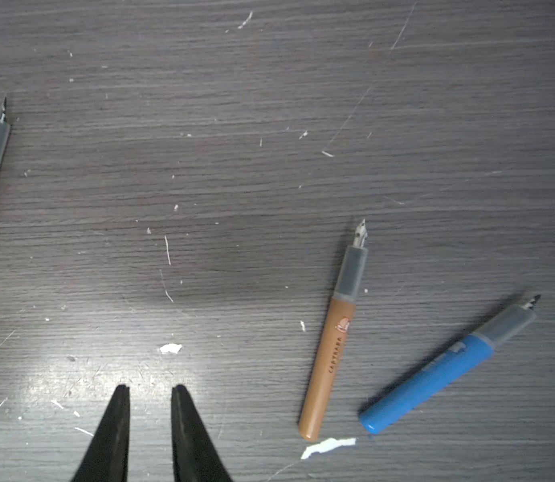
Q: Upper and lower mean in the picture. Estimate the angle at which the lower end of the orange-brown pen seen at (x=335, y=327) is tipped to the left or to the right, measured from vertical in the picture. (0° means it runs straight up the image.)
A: 15° left
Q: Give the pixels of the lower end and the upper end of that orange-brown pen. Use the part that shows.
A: (x=305, y=440) and (x=364, y=220)
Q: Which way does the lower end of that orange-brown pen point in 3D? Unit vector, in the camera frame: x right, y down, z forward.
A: (-0.24, 0.97, -0.09)
